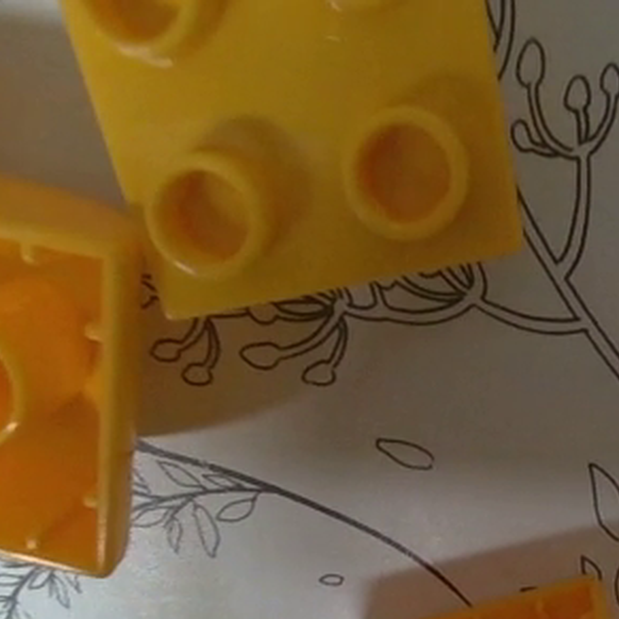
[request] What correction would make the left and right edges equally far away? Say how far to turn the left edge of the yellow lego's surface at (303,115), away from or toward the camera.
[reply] turn it 13 deg toward the camera
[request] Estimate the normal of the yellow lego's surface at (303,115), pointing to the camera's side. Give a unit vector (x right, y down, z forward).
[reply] (-0.21, 0.19, -0.96)
